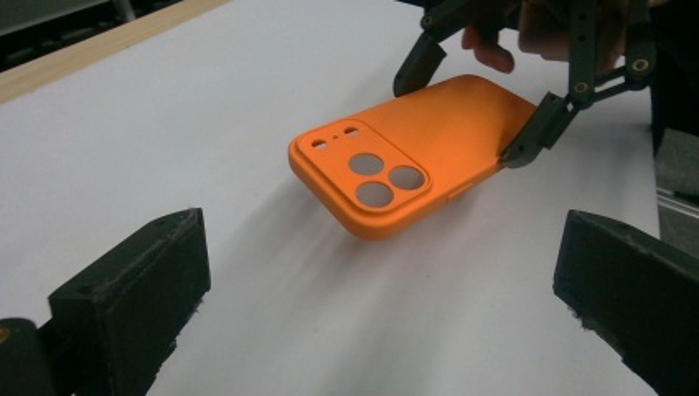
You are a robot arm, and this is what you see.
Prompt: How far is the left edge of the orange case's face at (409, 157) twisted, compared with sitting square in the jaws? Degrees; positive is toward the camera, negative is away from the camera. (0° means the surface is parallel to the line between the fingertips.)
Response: 6

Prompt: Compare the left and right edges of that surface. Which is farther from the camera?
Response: The right edge.

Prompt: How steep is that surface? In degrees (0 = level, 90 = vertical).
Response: 2 degrees.

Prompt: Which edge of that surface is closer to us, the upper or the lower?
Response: The lower edge.

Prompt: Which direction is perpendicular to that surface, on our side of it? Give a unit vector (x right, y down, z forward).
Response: x=0.10, y=-0.65, z=-0.75

